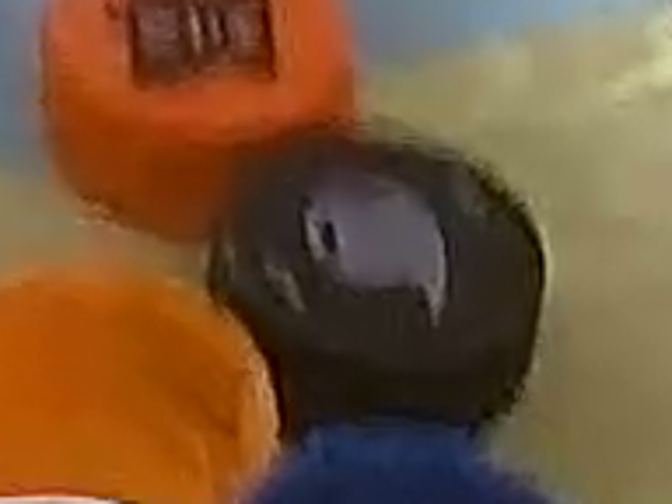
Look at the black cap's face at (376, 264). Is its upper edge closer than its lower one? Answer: Nope
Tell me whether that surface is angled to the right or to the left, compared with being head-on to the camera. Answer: Right
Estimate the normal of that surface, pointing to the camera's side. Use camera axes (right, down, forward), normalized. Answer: (0.14, -0.63, -0.76)
